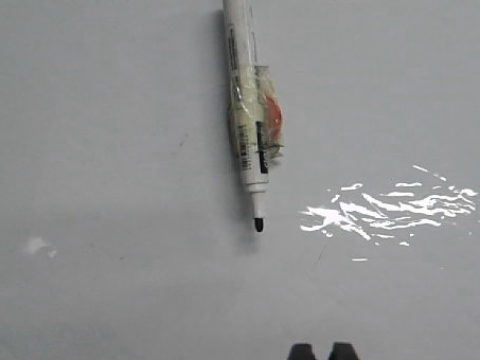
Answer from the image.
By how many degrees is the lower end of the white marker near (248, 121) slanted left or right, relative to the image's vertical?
Right by 7 degrees
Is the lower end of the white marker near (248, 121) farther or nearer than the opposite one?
Nearer
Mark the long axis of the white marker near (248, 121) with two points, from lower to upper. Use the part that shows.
(260, 231) and (233, 0)
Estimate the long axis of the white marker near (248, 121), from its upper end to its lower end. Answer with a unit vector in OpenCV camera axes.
(0.10, 0.99, -0.10)
